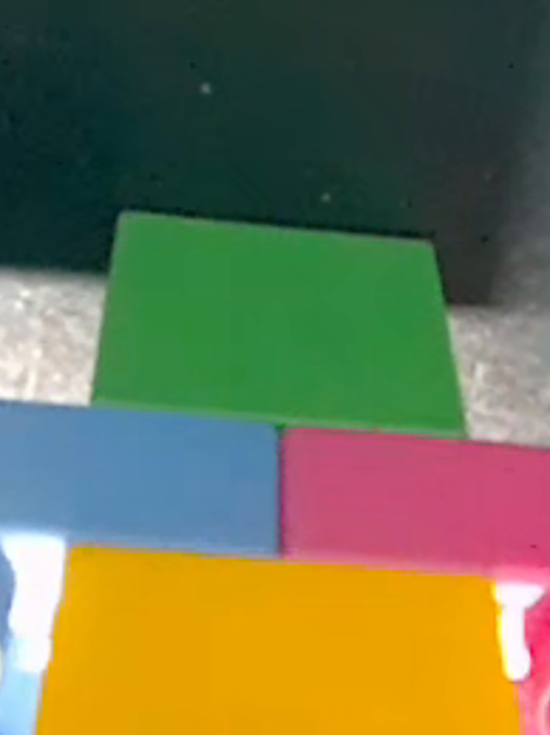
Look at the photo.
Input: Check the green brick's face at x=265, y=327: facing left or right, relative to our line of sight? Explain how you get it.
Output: Normal (right, down, forward): (0.08, -0.89, -0.46)
Result: Right
